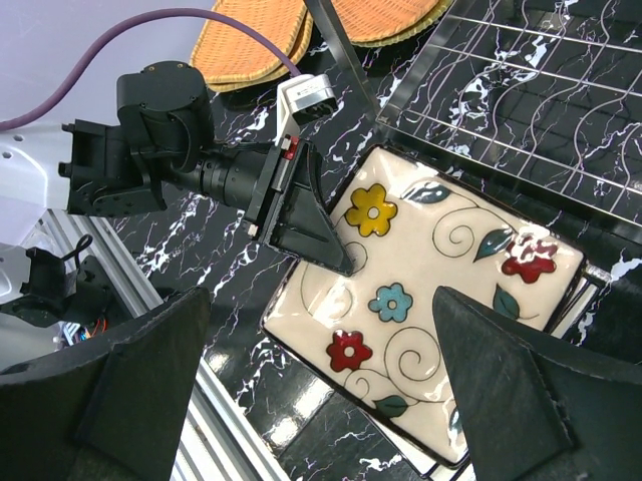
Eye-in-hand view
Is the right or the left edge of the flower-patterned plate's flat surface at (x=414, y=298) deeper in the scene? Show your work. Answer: Normal (right, down, forward): (-0.41, -0.24, -0.88)
Result: left
